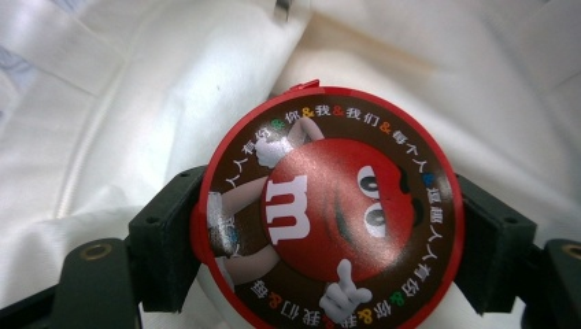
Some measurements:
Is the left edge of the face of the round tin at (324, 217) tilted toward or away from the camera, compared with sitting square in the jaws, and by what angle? 1° away.
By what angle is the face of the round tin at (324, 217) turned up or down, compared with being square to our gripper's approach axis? 32° up.
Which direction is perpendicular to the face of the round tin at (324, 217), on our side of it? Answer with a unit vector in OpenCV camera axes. [-0.01, -0.23, -0.97]
